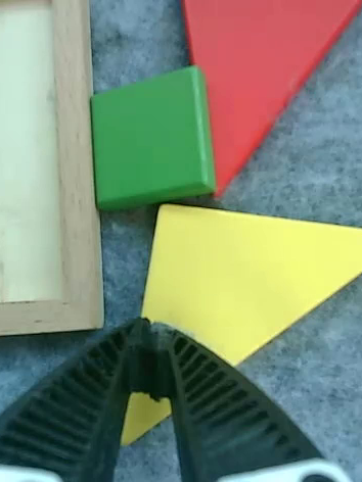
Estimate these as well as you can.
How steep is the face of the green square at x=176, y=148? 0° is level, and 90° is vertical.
17°
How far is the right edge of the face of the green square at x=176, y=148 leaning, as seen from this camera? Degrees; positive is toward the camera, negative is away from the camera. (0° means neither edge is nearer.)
23
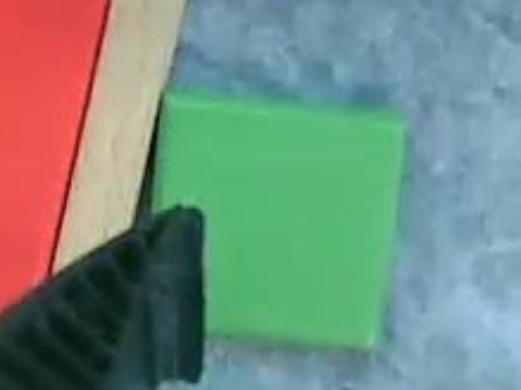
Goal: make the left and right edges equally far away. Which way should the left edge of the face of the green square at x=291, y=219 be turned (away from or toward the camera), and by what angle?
Turn it toward the camera by 1°
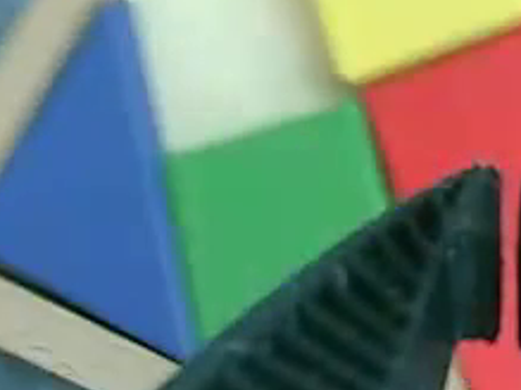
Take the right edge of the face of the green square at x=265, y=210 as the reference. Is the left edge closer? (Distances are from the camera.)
No
